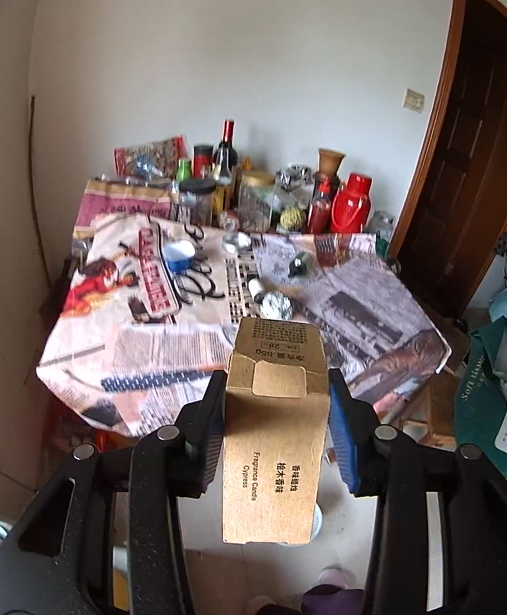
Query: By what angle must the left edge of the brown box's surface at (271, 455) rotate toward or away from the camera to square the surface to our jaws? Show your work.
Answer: Normal (right, down, forward): (0.02, -0.06, -1.00)
Line between the fingertips: (1.00, 0.01, -0.07)
Result: turn it away from the camera by 5°
